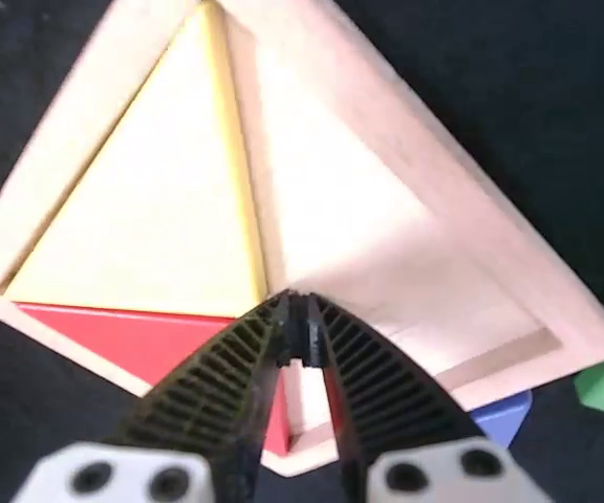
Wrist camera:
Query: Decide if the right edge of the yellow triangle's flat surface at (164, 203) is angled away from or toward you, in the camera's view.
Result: toward me
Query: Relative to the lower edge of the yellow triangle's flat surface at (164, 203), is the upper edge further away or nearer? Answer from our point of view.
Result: nearer
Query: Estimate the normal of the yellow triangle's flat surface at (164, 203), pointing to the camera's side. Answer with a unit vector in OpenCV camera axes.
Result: (-0.16, 0.65, -0.74)
